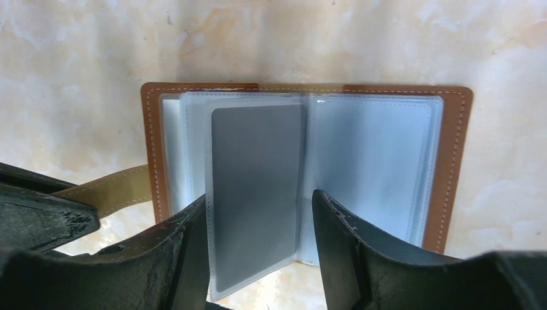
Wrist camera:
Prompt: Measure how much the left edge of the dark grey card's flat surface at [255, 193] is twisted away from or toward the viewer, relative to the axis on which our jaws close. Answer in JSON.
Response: {"direction": "toward", "degrees": 42}

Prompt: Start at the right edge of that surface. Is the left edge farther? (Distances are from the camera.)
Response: nope

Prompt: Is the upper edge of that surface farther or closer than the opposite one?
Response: closer

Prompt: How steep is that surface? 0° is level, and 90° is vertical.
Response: 55°

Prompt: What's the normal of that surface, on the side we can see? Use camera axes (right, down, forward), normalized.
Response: x=0.68, y=0.21, z=-0.70

